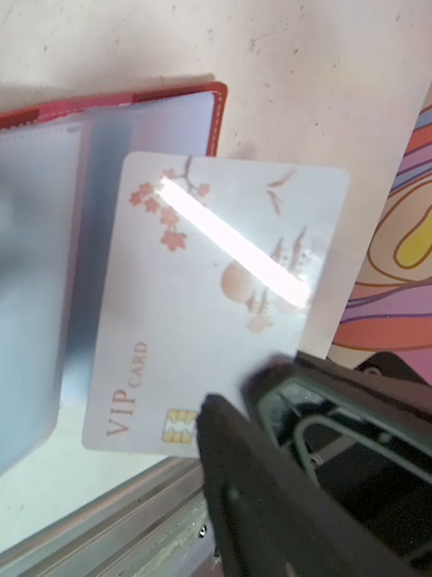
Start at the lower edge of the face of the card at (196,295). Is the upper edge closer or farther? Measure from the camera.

closer

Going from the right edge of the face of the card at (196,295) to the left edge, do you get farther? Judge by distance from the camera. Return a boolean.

false

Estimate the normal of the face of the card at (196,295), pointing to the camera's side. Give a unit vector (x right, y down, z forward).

[0.33, 0.49, -0.81]

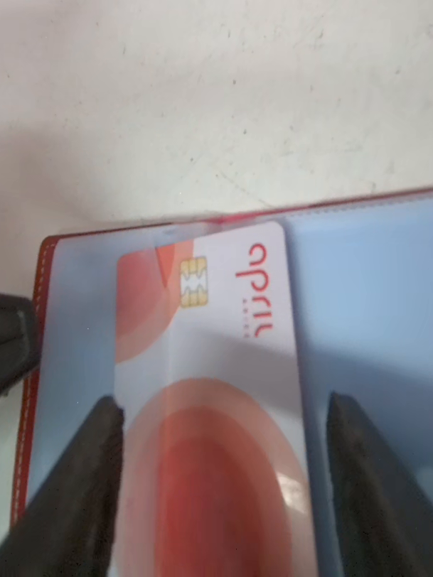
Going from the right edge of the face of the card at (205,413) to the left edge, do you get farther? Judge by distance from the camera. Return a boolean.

true

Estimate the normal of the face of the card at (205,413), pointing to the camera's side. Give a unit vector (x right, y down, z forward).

[-0.55, -0.05, -0.83]

